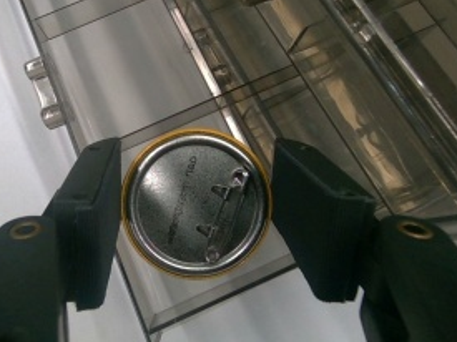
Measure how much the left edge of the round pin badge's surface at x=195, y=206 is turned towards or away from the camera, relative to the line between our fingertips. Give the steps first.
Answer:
Normal (right, down, forward): [0.10, 0.00, -1.00]
Line between the fingertips: [0.98, 0.00, 0.18]
Result: 5° away
